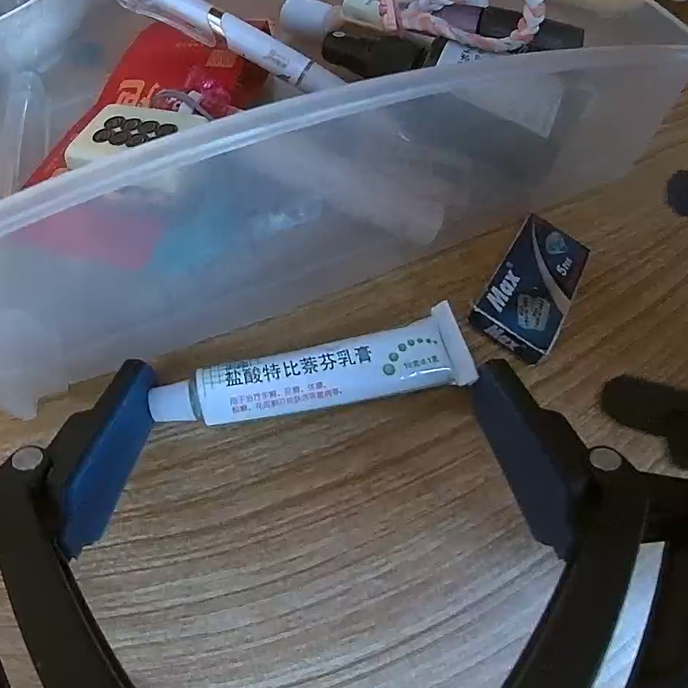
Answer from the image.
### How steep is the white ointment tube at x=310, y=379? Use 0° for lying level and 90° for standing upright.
0°

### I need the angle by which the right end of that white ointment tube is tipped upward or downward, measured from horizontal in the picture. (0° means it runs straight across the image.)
11° up

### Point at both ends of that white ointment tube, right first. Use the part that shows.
x=470, y=343 and x=148, y=404

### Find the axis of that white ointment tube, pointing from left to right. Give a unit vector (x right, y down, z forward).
[0.97, -0.19, 0.15]

